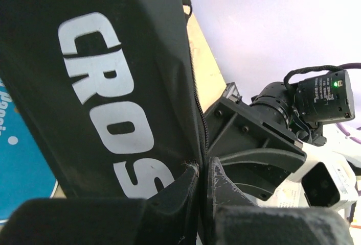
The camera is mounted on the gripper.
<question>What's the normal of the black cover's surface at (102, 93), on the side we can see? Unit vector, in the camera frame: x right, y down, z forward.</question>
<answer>(-0.34, 0.30, -0.89)</answer>
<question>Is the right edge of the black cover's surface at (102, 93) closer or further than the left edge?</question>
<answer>Closer</answer>
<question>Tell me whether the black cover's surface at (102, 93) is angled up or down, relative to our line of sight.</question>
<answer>Down</answer>
